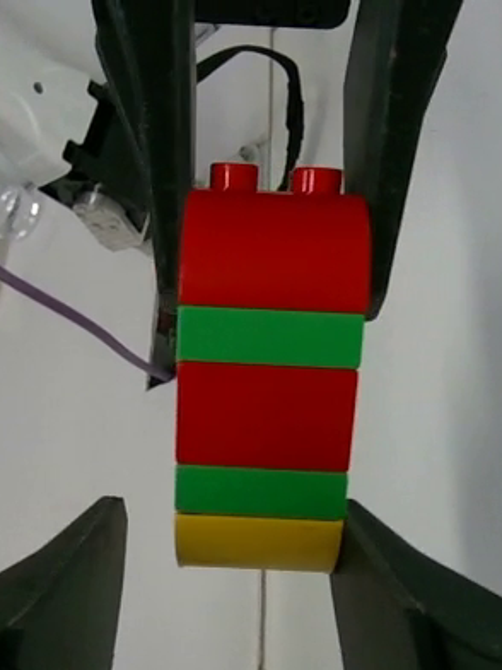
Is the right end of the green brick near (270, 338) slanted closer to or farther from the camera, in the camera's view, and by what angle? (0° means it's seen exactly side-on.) 3 degrees farther
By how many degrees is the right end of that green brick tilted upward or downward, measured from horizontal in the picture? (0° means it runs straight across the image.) 4 degrees down
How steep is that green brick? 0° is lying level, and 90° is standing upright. 45 degrees
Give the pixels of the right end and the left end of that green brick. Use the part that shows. (362, 344) and (179, 331)
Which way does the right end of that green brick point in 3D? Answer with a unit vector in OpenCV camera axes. [1.00, 0.07, 0.03]
